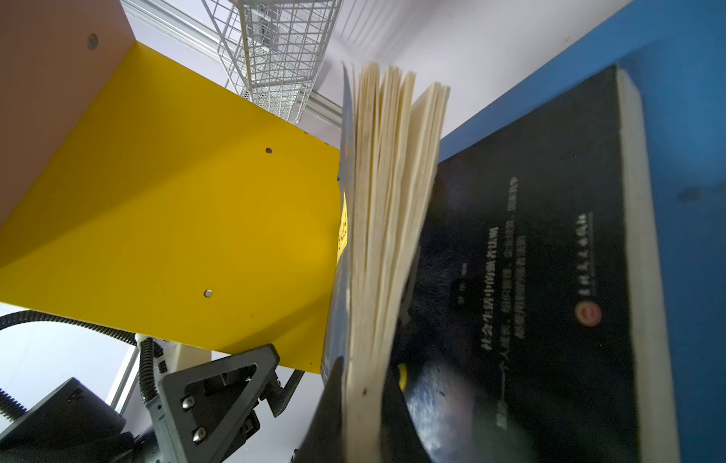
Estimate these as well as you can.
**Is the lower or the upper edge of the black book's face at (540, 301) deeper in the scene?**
The upper edge.

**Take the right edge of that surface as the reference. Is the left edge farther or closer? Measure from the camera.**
Farther.

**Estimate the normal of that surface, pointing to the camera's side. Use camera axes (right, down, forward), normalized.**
(-0.88, -0.33, -0.35)

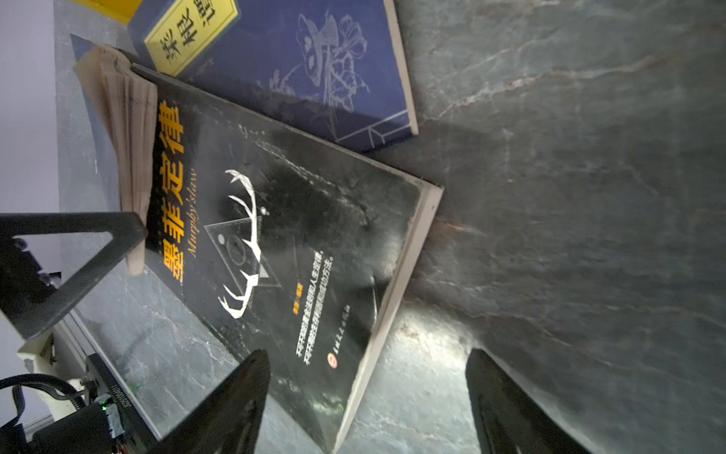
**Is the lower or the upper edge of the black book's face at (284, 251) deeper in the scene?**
The lower edge.

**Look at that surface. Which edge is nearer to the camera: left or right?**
The right edge.

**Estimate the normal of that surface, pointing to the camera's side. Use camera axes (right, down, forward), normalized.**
(-0.50, 0.19, -0.84)

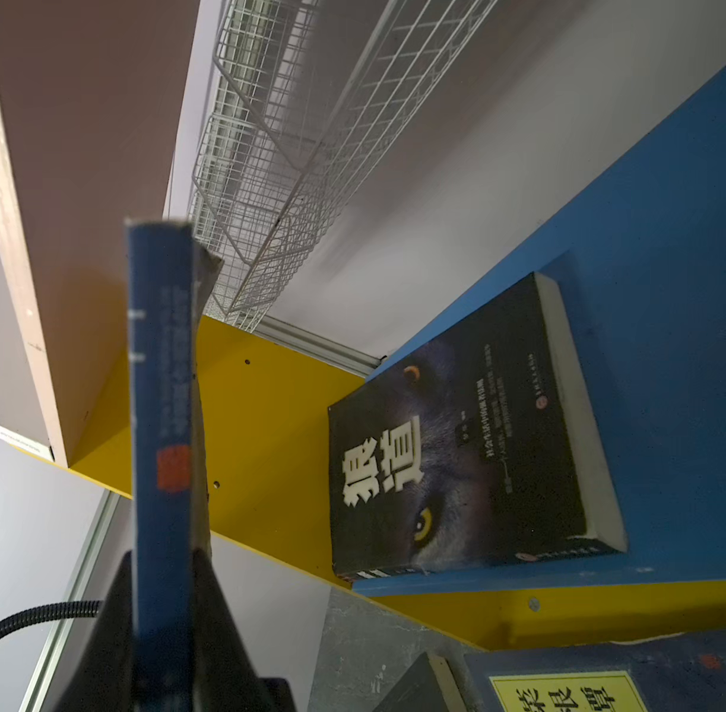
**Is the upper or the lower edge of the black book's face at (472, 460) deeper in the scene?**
The upper edge.

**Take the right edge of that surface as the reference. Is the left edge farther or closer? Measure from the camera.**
Farther.

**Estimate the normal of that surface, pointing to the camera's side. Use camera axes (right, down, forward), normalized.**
(-0.86, -0.33, -0.40)

